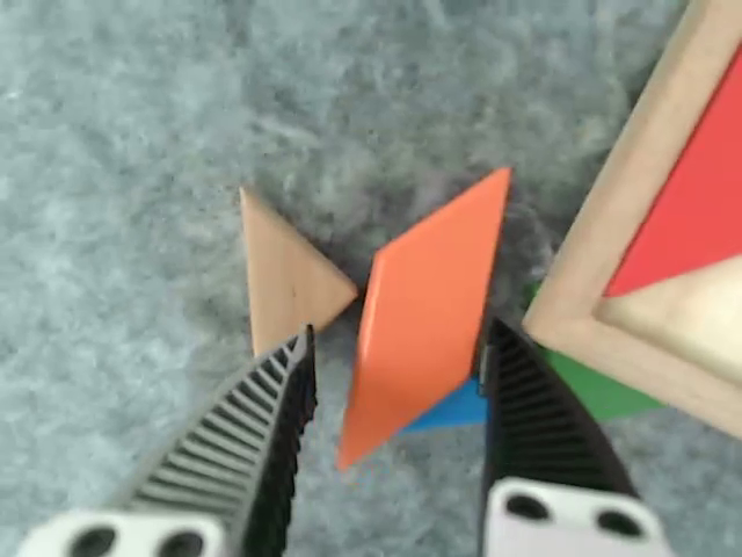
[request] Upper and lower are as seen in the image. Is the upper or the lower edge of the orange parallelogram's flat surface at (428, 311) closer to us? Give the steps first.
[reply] Normal (right, down, forward): [0.02, 0.19, -0.98]
Result: The upper edge
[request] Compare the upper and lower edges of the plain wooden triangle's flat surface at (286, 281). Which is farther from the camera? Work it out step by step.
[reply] Normal (right, down, forward): [-0.02, 0.23, -0.97]
Result: The lower edge
